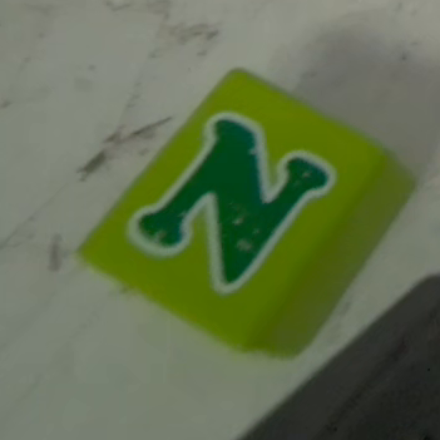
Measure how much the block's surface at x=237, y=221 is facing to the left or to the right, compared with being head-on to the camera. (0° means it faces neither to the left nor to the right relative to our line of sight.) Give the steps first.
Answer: Normal (right, down, forward): [-0.34, -0.21, -0.92]
Result: 20° left
